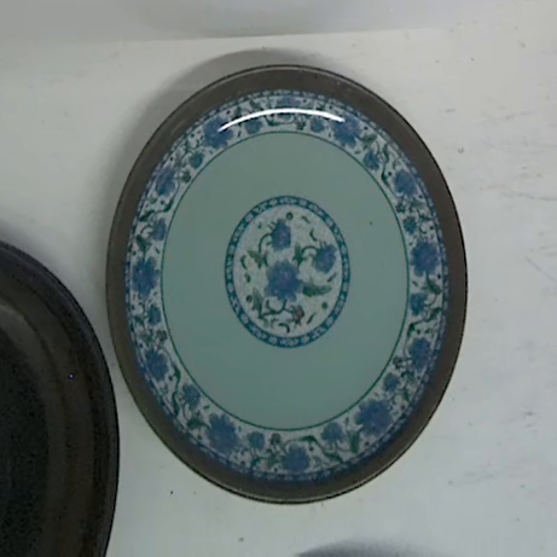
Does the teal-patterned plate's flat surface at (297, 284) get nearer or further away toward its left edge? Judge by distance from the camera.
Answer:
nearer
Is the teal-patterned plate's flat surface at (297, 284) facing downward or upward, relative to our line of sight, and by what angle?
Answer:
7 degrees upward
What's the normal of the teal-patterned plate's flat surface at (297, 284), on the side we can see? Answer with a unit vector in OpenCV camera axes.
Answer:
(0.18, -0.13, -0.98)
